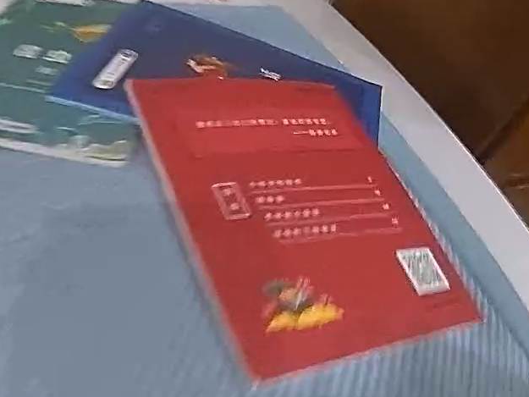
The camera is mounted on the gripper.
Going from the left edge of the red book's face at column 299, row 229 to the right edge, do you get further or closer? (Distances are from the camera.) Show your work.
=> Normal (right, down, forward): (0.33, -0.66, -0.68)
Result: further
